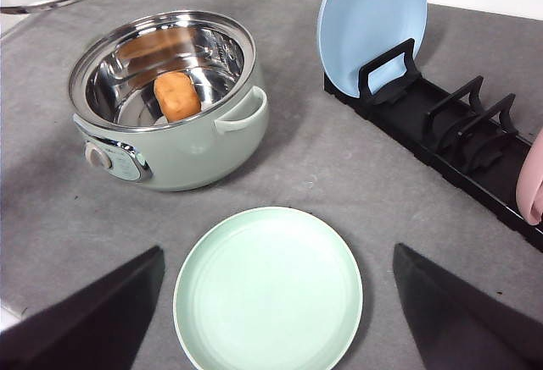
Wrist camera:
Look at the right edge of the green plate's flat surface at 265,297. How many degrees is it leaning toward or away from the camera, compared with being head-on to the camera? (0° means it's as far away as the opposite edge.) Toward by 7°.
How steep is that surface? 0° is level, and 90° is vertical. 2°.
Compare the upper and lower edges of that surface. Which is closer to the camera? Lower.
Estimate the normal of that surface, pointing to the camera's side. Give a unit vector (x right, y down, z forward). (-0.10, -0.55, -0.83)
